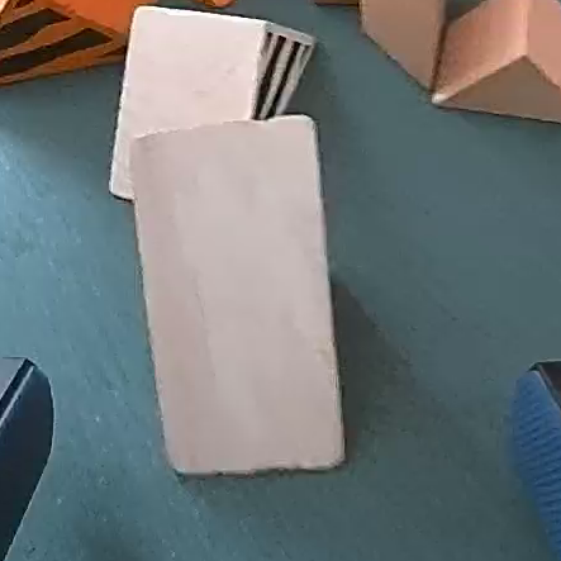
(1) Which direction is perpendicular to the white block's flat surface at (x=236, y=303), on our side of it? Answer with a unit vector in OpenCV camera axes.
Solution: [-0.09, 0.21, -0.97]
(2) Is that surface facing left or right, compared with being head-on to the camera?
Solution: Left.
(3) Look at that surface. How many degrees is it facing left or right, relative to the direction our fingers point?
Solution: 6 deg left.
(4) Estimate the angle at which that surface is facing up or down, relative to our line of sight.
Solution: 14 deg down.
